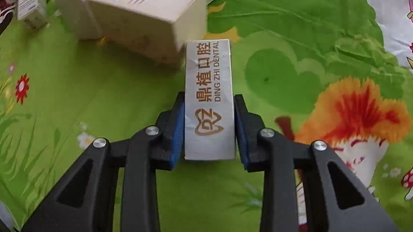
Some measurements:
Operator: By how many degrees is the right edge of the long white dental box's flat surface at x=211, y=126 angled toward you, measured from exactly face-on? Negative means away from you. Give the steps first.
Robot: Normal (right, down, forward): [-0.05, -0.28, -0.96]
Result: 2
